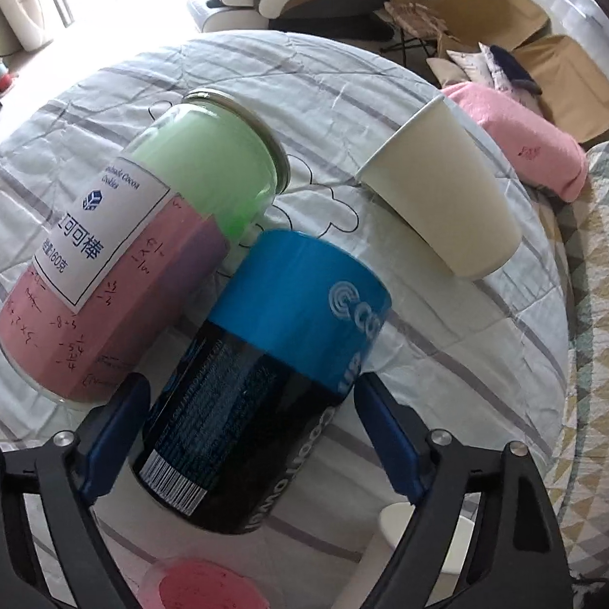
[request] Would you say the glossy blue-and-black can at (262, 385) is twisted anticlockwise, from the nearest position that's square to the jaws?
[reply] no
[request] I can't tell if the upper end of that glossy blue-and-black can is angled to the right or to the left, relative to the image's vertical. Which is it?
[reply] right
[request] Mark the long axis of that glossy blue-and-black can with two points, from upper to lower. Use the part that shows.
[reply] (337, 246) and (179, 517)
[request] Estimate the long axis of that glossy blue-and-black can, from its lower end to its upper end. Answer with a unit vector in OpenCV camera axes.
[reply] x=0.46, y=-0.85, z=0.26
